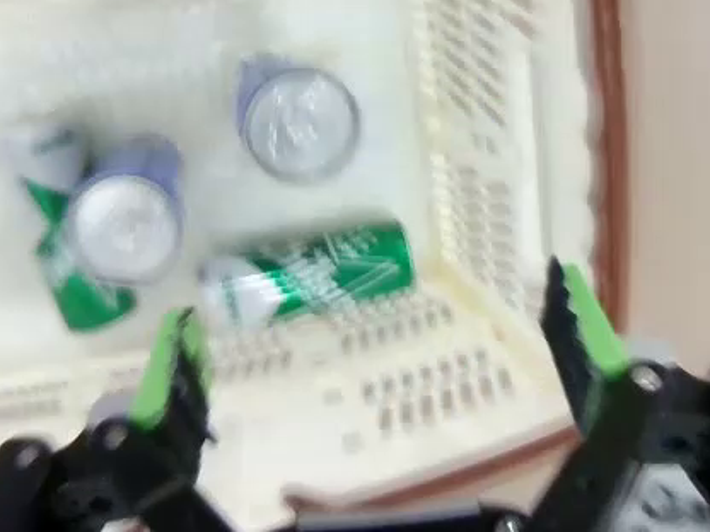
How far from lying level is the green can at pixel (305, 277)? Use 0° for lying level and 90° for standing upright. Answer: 0°
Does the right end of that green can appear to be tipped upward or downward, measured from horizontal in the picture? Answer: up
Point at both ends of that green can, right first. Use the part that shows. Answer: (410, 253) and (200, 298)
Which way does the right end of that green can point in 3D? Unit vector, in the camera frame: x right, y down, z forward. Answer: x=0.96, y=-0.22, z=0.20
